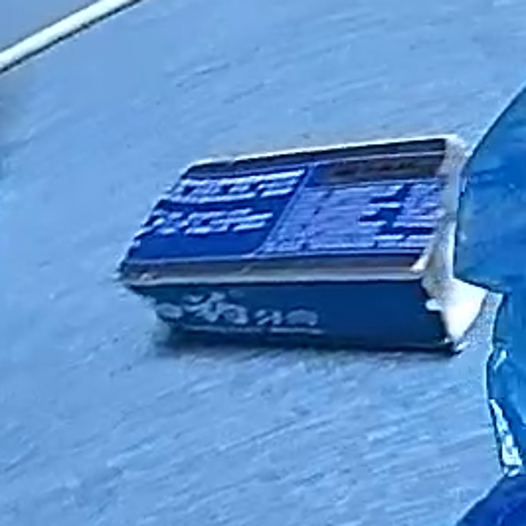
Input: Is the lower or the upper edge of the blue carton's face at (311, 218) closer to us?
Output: the lower edge
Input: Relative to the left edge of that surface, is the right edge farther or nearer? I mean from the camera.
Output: nearer
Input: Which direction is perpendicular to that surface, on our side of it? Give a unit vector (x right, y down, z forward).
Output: [-0.36, -0.77, -0.54]
